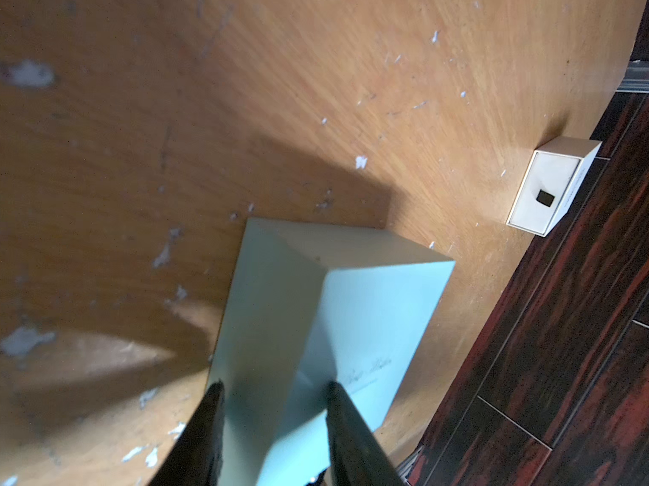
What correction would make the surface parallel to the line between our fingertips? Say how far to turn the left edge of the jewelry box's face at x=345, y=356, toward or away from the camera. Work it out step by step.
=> Normal (right, down, forward): x=0.72, y=0.38, z=-0.59
Line between the fingertips: x=0.98, y=-0.01, z=0.20
Result: Turn it 36° away from the camera.
